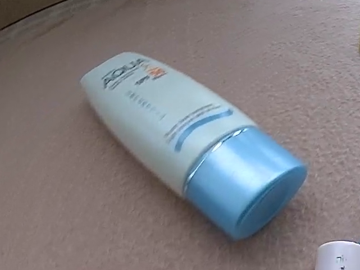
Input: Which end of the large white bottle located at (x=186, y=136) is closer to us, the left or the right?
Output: the right end
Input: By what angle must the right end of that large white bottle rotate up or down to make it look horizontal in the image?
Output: turn it up by 39 deg
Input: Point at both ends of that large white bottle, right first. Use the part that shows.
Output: (x=280, y=212) and (x=94, y=62)
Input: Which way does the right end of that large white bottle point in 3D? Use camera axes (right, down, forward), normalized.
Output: x=0.61, y=0.50, z=-0.62
